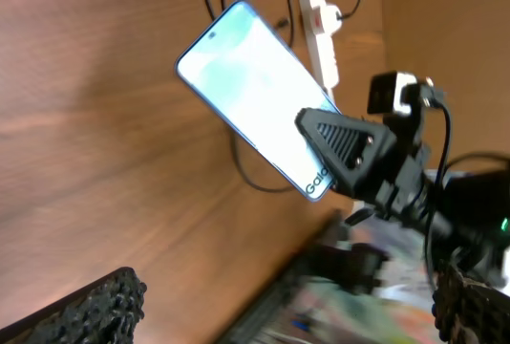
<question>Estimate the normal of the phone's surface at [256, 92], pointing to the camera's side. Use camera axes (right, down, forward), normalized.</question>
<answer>x=0.33, y=0.18, z=-0.93</answer>
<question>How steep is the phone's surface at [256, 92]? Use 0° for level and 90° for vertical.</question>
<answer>28 deg</answer>
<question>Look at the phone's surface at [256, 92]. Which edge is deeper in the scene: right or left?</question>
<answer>right</answer>
